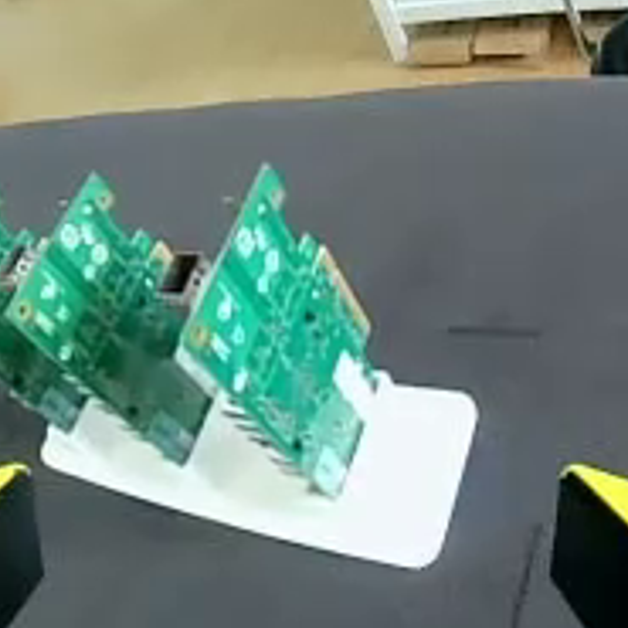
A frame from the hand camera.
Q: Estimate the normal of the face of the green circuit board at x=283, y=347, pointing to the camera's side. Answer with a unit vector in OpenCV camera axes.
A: x=0.88, y=0.09, z=-0.47
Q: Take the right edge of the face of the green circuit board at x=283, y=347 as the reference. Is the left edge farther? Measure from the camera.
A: nope
